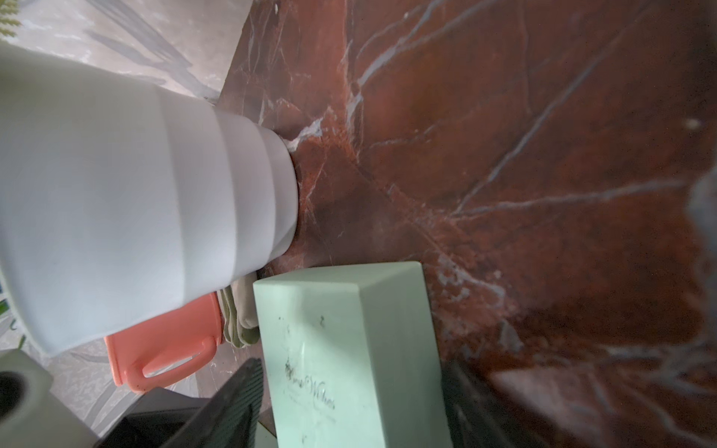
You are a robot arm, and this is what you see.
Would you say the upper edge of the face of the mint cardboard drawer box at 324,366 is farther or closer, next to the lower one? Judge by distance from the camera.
Closer

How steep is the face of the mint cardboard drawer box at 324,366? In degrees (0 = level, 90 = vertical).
1 deg

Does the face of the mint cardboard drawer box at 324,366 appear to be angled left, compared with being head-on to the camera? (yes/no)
Yes

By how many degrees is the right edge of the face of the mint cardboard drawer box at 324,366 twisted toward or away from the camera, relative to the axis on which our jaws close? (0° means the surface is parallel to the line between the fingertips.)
47 deg toward

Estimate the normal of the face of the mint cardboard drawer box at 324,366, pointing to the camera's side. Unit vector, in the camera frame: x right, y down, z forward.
(-0.71, 0.12, -0.69)

